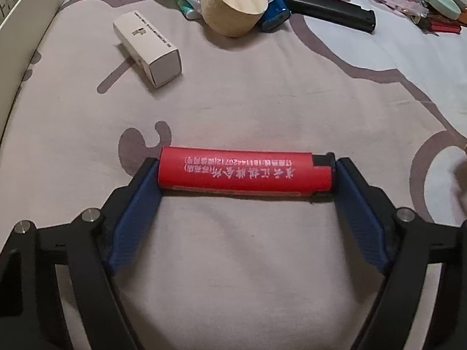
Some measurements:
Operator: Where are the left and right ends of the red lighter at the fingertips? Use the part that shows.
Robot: (157, 169) and (334, 173)
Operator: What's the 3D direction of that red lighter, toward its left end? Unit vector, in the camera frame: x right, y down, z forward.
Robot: [-1.00, -0.03, 0.00]
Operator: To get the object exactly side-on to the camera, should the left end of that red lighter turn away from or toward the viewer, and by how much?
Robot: Turn it away from the viewer by 3°
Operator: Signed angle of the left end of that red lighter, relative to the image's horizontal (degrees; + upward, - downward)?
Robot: 1
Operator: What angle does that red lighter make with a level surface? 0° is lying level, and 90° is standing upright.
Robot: 1°
